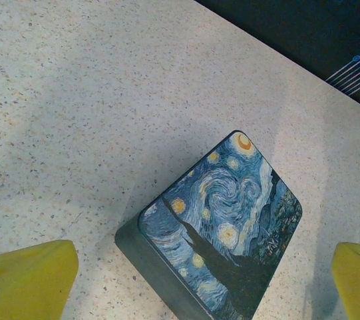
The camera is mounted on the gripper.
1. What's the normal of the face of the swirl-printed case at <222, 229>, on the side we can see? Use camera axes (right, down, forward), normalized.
[0.47, -0.39, -0.79]
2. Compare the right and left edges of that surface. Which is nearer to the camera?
left
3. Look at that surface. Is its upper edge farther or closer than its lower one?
farther
